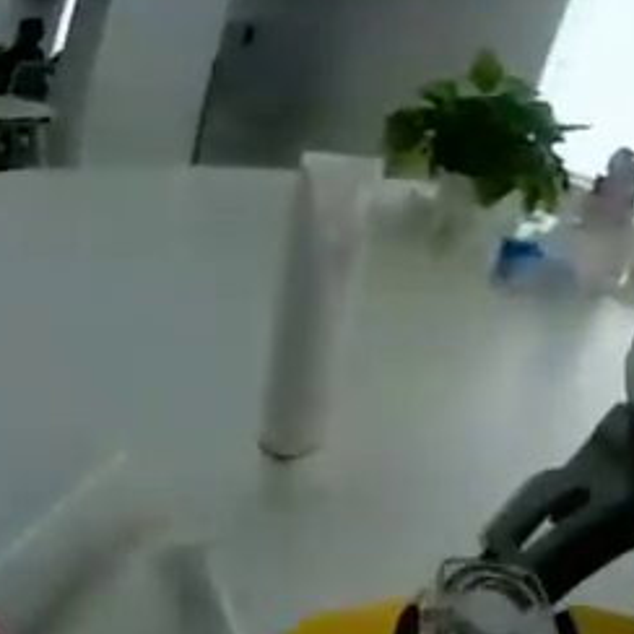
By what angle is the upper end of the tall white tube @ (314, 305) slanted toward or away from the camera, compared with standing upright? away by 6 deg
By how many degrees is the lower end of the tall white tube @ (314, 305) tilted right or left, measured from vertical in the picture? left by 11 deg
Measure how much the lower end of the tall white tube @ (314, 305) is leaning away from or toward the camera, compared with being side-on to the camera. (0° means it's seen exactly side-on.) away by 17 deg
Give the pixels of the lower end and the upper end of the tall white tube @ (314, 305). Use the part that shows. (288, 458) and (349, 154)
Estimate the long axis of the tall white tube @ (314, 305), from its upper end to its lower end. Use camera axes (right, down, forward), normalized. (-0.19, 0.94, 0.29)
